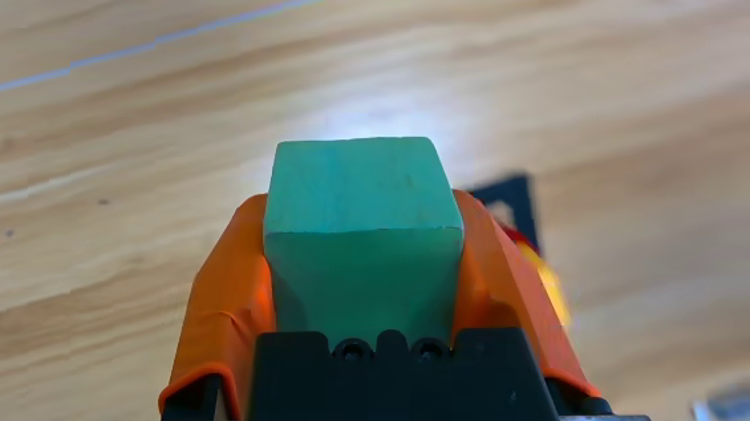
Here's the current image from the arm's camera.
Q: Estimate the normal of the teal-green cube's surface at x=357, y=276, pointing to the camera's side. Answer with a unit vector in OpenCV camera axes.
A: x=0.08, y=0.51, z=-0.85
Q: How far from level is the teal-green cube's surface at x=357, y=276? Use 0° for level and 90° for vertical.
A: 14°
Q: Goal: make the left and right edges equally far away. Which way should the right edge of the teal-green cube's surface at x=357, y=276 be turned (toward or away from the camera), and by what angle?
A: Turn it 4° toward the camera
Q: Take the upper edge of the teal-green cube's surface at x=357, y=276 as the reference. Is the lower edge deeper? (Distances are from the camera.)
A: Yep
